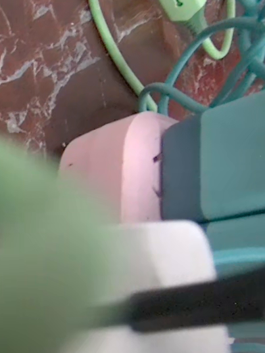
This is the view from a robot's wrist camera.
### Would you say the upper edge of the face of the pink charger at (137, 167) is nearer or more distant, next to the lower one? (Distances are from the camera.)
more distant

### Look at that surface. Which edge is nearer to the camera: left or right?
left

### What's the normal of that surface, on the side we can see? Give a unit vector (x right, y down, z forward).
[0.84, -0.25, -0.48]

